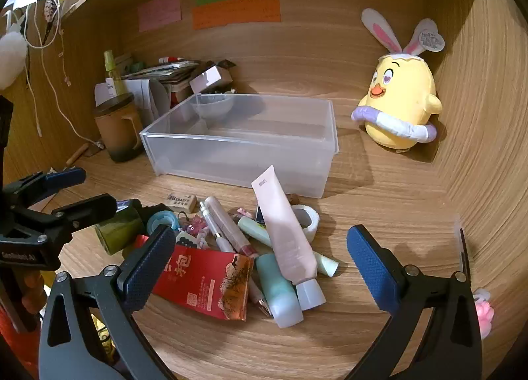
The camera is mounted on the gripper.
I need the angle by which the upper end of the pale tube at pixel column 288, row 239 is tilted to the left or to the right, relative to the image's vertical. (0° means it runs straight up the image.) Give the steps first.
Ends: upper column 260, row 170; lower column 316, row 306
Result: 22 degrees to the left.
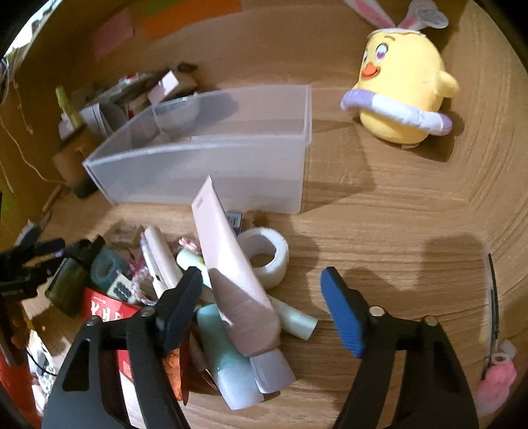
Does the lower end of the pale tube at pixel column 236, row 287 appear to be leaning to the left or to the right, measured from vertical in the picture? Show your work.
Ends: lower column 283, row 388; upper column 197, row 180
Result: To the right.
